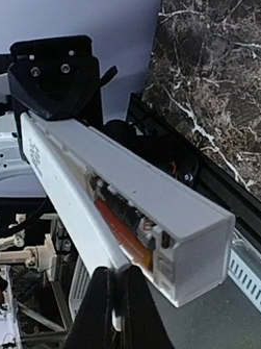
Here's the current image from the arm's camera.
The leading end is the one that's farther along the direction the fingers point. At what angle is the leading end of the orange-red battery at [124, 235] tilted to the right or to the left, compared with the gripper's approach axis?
27 deg left.
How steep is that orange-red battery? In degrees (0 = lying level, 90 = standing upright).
6 deg.
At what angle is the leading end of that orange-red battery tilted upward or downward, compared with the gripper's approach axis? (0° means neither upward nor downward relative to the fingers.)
8 deg down.
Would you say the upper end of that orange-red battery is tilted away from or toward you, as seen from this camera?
Away.
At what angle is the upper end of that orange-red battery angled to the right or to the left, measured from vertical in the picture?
40 deg left.
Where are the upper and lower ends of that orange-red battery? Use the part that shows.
[96, 200] and [152, 269]
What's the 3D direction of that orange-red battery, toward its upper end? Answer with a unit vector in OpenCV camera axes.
(-0.47, -0.44, 0.77)
